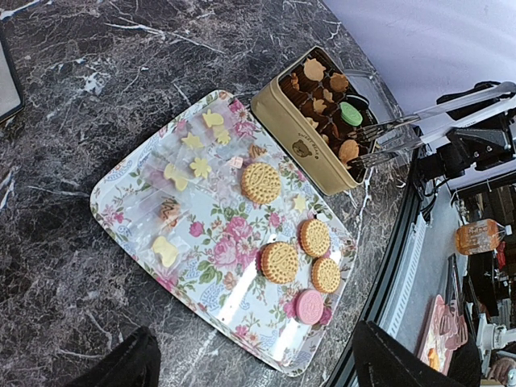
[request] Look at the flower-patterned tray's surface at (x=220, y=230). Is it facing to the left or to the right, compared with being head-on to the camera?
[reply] right
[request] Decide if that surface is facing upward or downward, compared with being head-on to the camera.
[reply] up
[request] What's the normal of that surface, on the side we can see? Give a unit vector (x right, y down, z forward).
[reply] [0.58, -0.24, -0.78]
